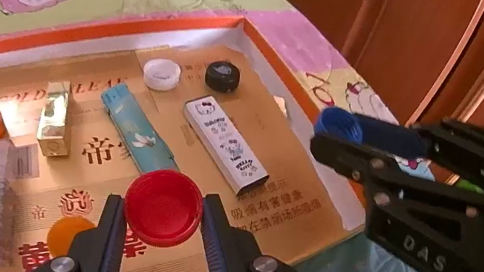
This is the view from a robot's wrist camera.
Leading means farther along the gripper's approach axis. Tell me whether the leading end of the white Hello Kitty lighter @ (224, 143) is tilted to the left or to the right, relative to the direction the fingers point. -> Left.
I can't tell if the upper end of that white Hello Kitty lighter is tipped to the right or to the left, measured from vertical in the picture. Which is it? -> Left.
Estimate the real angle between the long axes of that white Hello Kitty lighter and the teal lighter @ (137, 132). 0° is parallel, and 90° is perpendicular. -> 2°.
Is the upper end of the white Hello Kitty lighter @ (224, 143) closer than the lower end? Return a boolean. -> False
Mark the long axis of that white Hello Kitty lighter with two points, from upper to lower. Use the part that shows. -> (192, 97) and (254, 189)
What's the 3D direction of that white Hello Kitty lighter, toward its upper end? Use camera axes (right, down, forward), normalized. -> x=-0.54, y=-0.75, z=0.37
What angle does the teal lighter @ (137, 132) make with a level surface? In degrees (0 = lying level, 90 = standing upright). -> 3°.
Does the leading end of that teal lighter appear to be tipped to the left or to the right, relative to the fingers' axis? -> Left.
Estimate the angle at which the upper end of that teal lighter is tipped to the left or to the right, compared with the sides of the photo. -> 30° left.
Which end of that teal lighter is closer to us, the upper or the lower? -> Lower.
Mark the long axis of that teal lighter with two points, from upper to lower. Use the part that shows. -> (111, 86) and (164, 178)
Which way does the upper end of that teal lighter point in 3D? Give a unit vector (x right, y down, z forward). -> x=-0.58, y=-0.73, z=0.36
